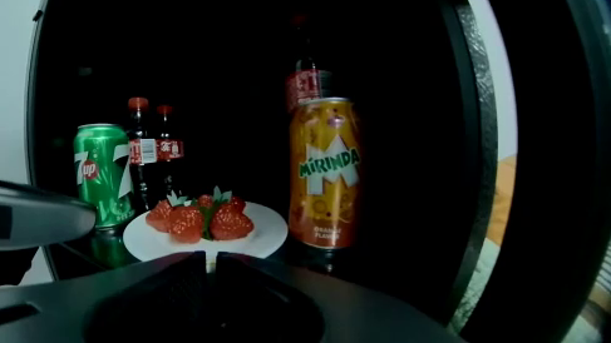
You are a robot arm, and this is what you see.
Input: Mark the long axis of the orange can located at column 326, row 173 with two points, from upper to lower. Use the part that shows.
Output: column 326, row 98 and column 318, row 247
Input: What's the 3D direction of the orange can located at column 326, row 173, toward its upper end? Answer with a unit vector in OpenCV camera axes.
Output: [0.04, -0.99, -0.11]
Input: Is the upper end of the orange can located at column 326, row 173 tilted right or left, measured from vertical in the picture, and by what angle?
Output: Right by 3 deg
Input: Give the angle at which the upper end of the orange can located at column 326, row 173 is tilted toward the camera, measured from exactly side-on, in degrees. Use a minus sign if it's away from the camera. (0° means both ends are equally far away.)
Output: 7
